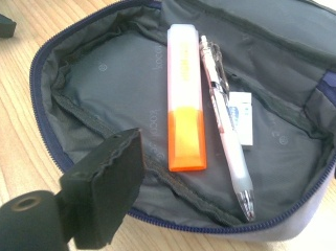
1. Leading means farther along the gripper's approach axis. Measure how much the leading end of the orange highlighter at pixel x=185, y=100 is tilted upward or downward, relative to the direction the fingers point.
51 deg upward.
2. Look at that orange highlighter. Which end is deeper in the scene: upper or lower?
The upper end.
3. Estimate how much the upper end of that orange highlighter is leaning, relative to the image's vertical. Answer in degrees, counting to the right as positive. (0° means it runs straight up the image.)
-2
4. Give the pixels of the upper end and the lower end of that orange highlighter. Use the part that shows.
x=183, y=24 and x=187, y=170
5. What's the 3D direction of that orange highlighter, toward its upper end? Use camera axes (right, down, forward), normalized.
(0.00, -0.93, 0.37)
